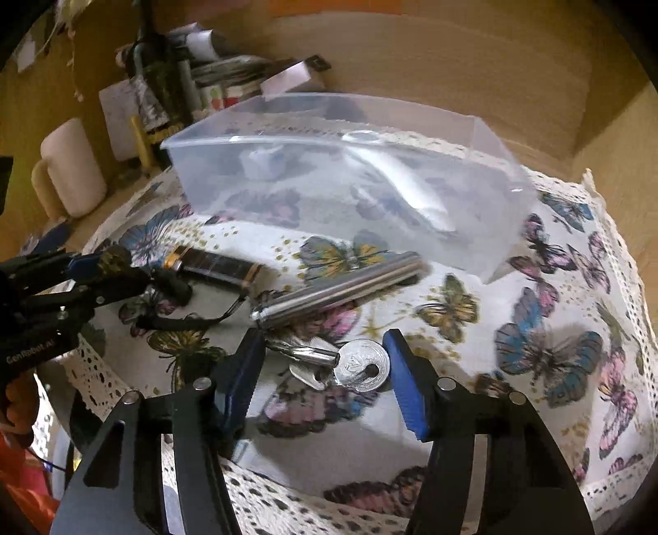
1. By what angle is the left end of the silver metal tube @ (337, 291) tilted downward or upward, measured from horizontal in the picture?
20 deg downward
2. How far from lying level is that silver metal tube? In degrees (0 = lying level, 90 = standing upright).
3 deg
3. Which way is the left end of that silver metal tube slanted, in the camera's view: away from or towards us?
Towards us
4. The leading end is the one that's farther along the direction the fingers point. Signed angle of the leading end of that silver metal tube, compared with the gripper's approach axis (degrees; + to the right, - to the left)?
69
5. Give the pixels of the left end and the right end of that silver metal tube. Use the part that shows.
(252, 321) and (422, 259)
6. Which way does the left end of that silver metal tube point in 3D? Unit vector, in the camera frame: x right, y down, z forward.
(-0.90, 0.30, -0.31)
